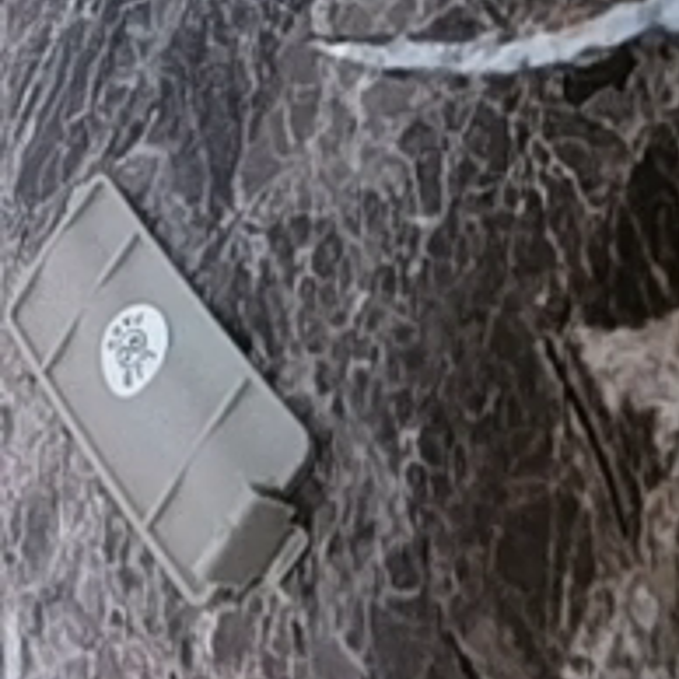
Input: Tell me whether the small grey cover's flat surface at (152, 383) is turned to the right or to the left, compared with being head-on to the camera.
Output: to the left
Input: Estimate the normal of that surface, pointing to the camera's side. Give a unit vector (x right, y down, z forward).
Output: x=-0.57, y=-0.28, z=-0.77
